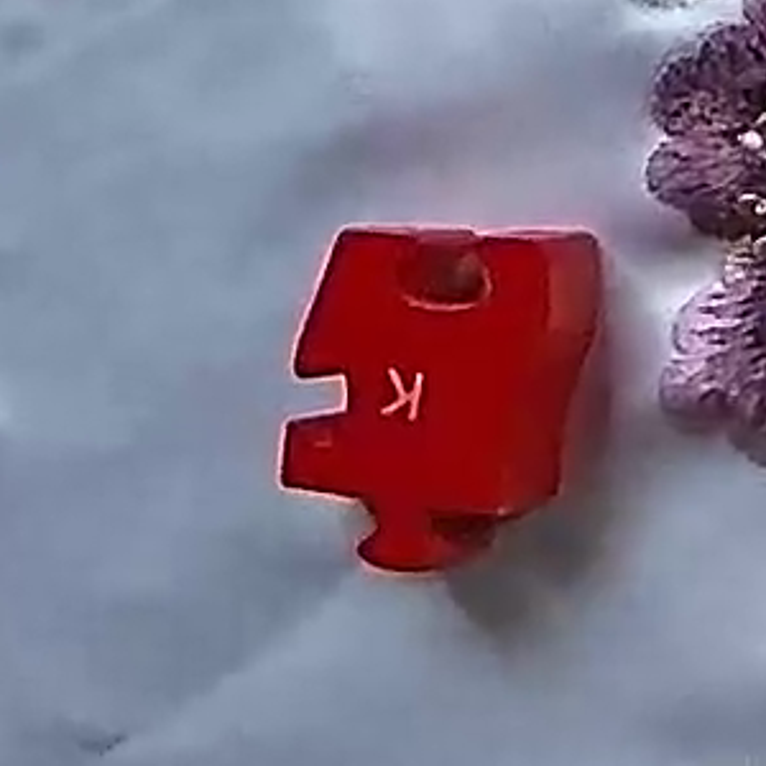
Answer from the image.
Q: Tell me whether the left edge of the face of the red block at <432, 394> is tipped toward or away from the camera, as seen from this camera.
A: Away
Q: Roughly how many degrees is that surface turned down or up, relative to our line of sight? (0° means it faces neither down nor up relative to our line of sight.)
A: Down by 6°
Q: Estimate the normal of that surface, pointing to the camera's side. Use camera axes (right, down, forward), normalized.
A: (-0.49, 0.08, -0.87)
